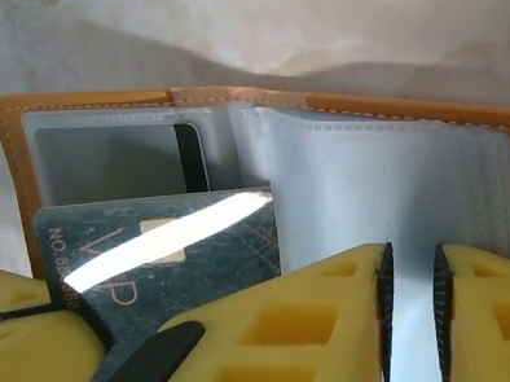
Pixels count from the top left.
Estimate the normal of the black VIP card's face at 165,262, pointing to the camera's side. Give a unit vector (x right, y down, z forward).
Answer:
[-0.19, 0.43, -0.88]
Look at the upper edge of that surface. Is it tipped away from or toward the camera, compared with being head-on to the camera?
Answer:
toward
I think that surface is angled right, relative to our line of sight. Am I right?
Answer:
no
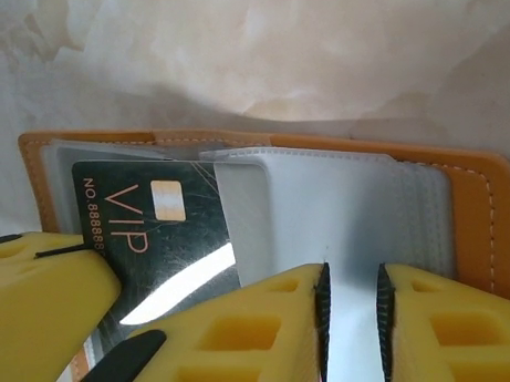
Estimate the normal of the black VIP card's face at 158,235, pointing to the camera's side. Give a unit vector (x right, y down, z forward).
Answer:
[-0.46, 0.36, -0.81]
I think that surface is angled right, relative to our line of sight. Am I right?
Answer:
no
